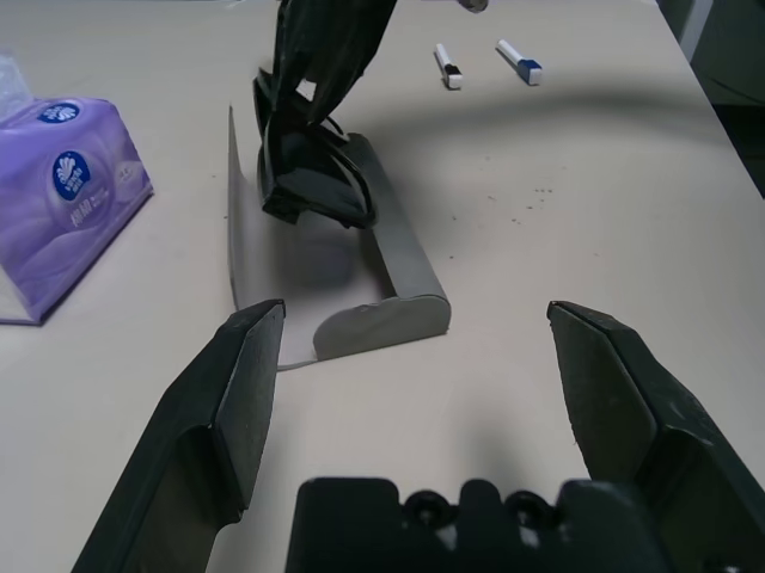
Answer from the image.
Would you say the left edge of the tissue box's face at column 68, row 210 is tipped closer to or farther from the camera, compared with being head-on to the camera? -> closer to the camera
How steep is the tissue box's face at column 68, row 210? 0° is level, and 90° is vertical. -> 87 degrees
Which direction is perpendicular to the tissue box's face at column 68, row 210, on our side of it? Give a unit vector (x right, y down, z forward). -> [0.99, -0.02, -0.16]
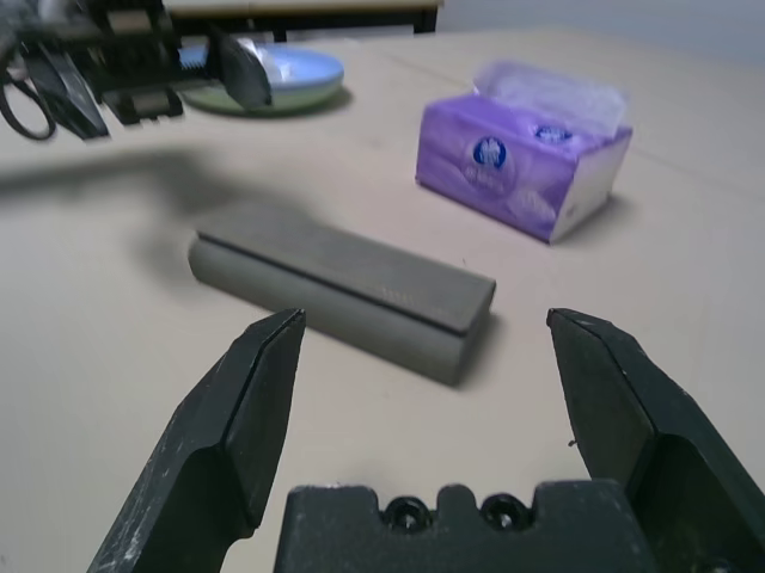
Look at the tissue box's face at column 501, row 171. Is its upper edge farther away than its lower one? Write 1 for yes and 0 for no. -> 0
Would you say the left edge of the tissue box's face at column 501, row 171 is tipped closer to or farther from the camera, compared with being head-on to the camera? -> farther from the camera
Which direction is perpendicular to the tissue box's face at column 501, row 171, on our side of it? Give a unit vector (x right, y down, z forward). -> [-0.69, 0.34, -0.64]
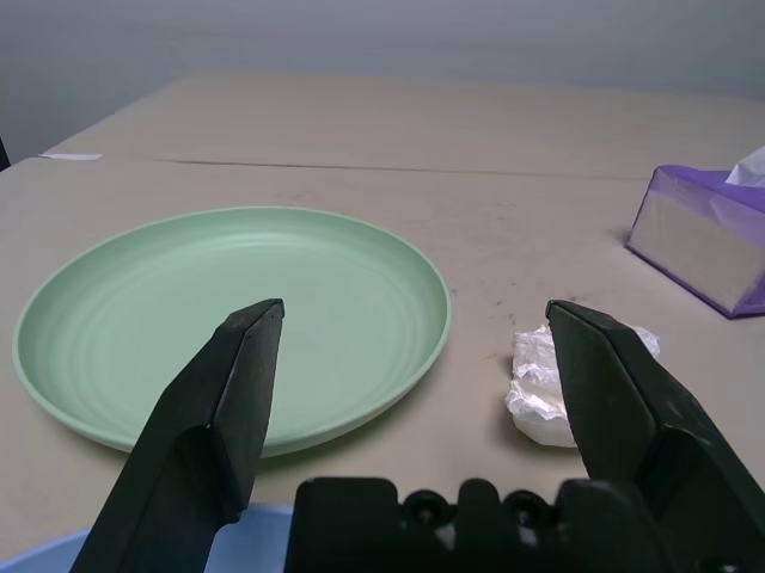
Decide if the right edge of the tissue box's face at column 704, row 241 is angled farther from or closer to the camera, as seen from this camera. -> closer to the camera
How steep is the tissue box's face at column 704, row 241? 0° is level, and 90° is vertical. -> 88 degrees
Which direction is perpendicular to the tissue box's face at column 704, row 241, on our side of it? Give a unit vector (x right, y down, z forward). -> [-0.96, 0.07, -0.27]
